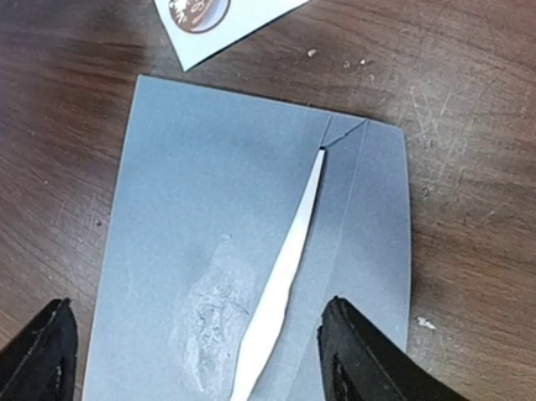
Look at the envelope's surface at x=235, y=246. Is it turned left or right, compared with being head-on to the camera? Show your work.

Normal (right, down, forward): (-0.27, 0.12, -0.95)
Result: left

